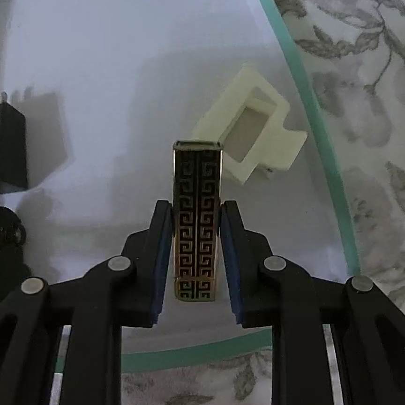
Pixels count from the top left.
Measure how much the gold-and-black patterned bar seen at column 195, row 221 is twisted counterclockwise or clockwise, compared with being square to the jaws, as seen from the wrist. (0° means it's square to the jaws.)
0°
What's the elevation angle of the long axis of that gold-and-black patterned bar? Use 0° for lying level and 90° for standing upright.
22°
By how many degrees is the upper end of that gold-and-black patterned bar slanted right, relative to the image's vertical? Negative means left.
0
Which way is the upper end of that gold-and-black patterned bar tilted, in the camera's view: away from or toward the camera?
toward
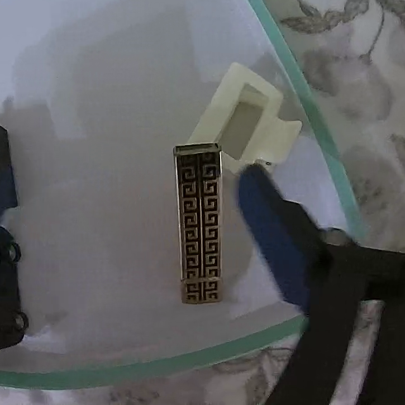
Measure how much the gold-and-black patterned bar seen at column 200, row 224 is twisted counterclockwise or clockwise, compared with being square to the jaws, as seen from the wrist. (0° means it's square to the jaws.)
counterclockwise by 6°
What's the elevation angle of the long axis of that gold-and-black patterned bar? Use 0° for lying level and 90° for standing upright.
24°
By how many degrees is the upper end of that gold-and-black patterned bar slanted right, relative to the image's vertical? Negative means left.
-2
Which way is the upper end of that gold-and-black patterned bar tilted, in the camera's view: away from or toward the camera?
toward
